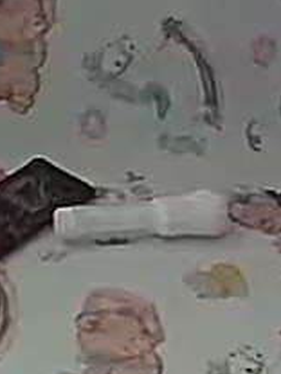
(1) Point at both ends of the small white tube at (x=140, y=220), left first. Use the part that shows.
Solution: (x=52, y=228) and (x=228, y=212)
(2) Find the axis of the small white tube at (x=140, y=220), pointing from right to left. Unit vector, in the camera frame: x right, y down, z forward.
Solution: (-0.94, 0.08, -0.34)
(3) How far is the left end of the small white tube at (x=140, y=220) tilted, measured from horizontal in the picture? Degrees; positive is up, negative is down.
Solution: -5
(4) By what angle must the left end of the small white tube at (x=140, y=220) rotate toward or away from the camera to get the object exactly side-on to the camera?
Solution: Turn it 20 degrees away from the camera
